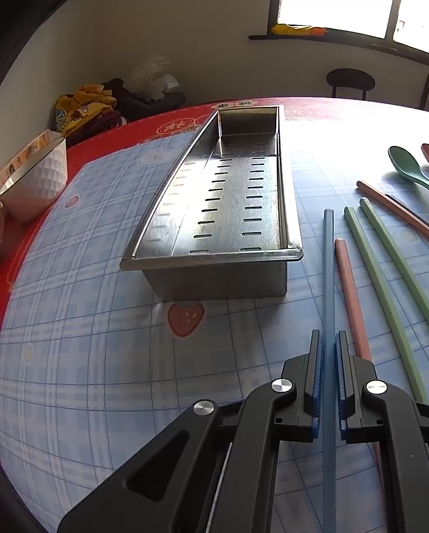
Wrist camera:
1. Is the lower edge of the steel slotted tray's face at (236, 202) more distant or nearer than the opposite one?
nearer
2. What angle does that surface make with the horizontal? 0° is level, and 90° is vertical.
0 degrees
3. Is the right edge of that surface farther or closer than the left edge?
closer
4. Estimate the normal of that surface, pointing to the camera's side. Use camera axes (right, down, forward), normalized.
[-0.22, -0.65, -0.73]
